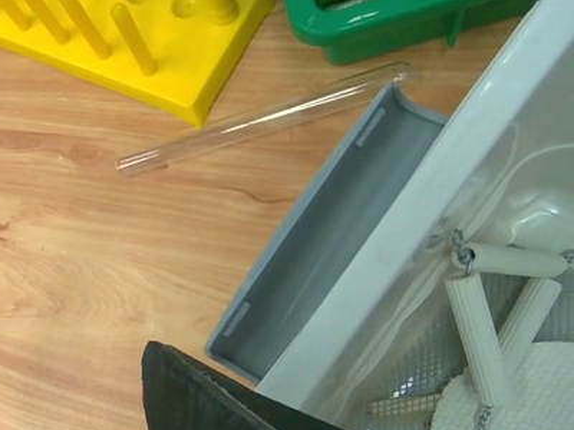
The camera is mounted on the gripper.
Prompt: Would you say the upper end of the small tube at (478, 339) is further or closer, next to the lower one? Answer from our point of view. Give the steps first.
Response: Ends: upper (460, 275); lower (498, 405)
Axis, lower to upper (right, down, forward): x=-0.30, y=-0.90, z=-0.32
Result: closer

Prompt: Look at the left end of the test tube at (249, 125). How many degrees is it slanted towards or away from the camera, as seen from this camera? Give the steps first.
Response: Ends: left (117, 168); right (411, 72)
Axis, right to left (right, down, forward): x=-0.97, y=0.26, z=-0.03
Result: 1° towards the camera

